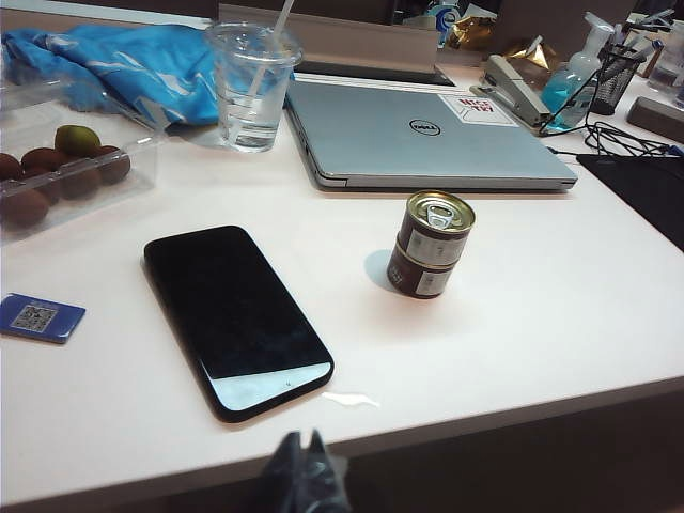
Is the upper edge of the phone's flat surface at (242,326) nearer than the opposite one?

No

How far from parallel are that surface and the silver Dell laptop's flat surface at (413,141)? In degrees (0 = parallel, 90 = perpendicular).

1 deg

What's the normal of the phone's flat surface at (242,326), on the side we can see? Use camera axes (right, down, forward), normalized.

x=0.19, y=-0.73, z=-0.65

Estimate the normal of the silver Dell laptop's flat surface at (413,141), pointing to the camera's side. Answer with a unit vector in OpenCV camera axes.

x=0.19, y=-0.74, z=-0.64

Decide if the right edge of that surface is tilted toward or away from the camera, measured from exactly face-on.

Away

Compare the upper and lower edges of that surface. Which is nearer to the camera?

Lower

